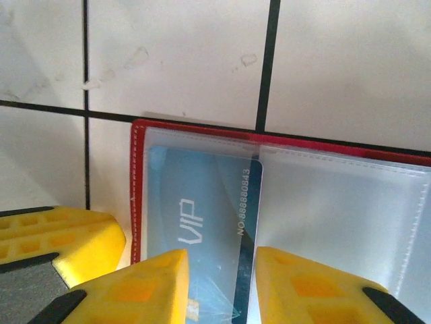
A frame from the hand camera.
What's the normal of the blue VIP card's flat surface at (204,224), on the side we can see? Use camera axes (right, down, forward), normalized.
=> (-0.40, 0.13, -0.90)
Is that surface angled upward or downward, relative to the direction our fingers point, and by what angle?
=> 18° up
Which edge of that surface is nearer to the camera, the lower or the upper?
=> Upper
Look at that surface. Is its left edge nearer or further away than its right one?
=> Further away
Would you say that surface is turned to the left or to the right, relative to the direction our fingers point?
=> Left
